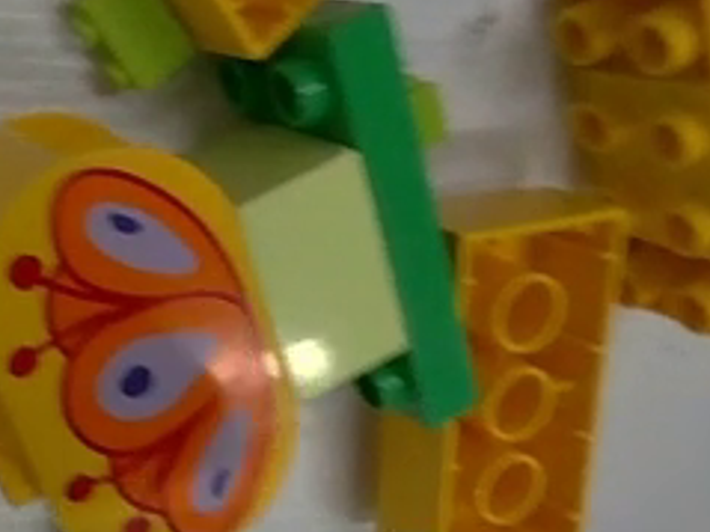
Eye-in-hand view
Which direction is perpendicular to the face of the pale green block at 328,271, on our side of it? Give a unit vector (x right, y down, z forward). [0.52, 0.25, -0.82]
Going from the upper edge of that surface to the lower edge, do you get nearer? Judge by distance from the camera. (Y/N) N
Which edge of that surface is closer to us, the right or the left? the left edge
